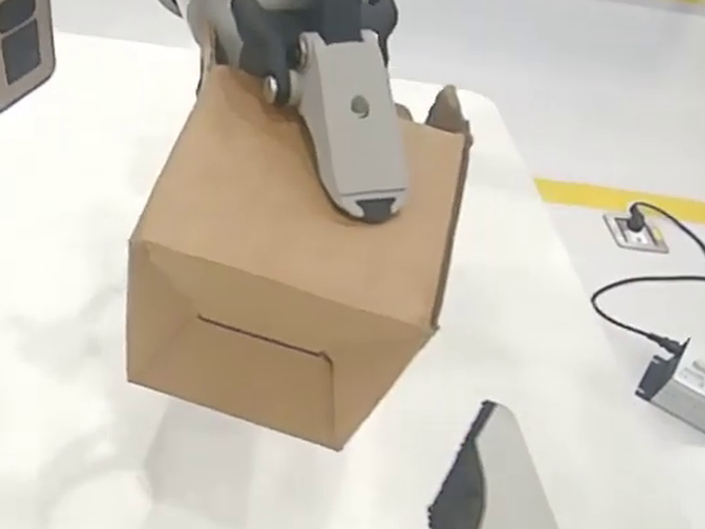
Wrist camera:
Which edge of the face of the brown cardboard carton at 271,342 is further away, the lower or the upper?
The lower edge
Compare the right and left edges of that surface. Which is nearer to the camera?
The right edge
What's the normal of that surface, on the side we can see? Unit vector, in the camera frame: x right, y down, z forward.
(-0.16, 0.70, -0.70)
